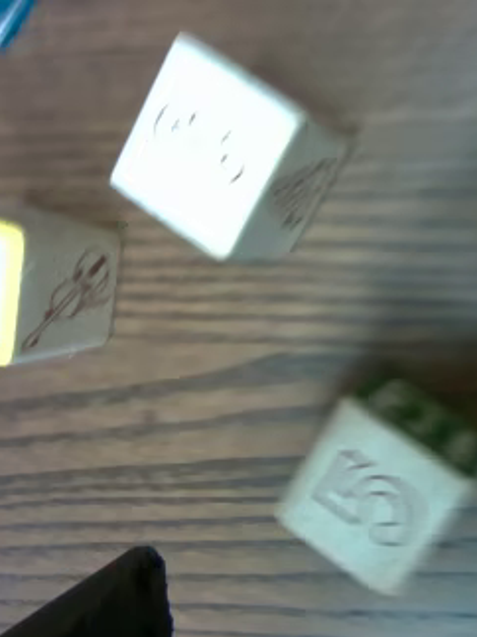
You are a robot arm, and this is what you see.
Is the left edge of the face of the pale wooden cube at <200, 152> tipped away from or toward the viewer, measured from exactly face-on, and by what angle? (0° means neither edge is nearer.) 30 deg away
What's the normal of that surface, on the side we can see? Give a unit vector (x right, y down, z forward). x=-0.45, y=0.14, z=-0.88
